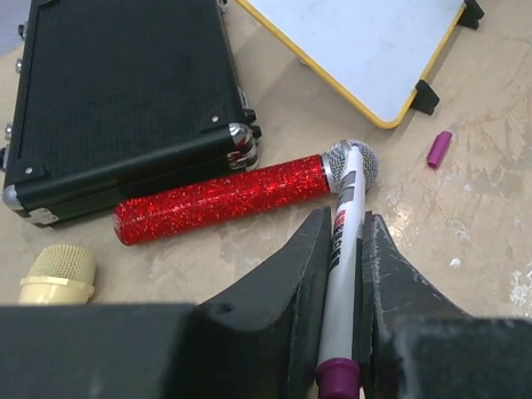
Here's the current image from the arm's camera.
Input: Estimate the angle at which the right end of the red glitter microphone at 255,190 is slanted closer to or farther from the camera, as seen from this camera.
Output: Closer to the camera by 11°.
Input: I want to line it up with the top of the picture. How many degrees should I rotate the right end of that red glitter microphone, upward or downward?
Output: Turn it downward by 17°.
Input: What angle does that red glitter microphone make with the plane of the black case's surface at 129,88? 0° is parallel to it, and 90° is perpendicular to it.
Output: 4°.
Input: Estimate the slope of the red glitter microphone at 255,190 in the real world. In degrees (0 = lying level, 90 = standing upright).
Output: 4°.
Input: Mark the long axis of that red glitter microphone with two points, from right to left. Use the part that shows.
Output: 376,154 and 115,232
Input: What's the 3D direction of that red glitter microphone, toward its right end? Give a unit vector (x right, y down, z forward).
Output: (0.95, -0.28, -0.16)
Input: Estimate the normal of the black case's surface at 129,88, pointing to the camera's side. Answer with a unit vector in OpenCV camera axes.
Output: (-0.22, -0.48, -0.85)
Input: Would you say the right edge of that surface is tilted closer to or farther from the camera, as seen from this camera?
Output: Closer to the camera.
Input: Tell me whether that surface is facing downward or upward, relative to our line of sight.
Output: Upward.
